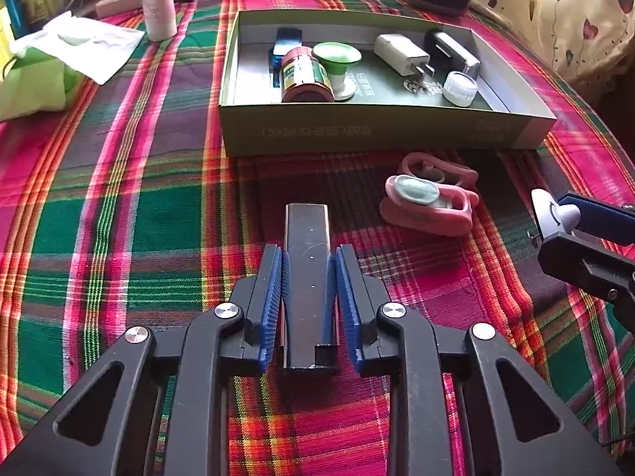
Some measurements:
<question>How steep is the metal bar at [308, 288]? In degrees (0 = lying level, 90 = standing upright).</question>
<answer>1 deg</answer>
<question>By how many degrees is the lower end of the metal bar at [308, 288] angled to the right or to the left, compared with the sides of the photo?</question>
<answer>right by 1 deg</answer>
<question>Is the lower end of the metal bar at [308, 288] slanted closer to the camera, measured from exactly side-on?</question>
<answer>yes</answer>
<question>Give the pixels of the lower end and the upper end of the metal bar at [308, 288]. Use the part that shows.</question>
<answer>[310, 373] and [307, 203]</answer>
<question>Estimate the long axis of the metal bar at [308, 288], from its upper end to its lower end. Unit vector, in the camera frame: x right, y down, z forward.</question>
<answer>(0.03, 0.90, -0.44)</answer>
